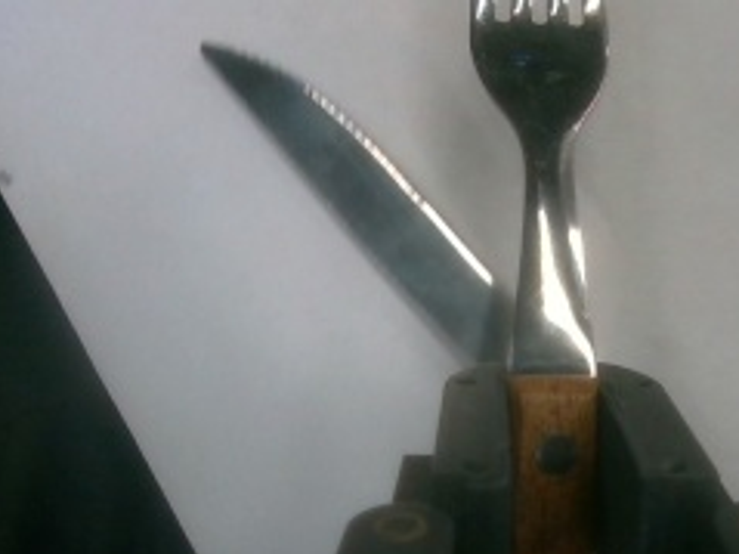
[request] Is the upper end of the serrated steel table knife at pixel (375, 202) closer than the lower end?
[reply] No.
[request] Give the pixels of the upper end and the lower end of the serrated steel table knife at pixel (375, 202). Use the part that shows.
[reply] (218, 29) and (509, 348)
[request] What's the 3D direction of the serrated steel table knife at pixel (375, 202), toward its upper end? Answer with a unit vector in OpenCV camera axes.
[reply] [-0.65, -0.72, 0.26]
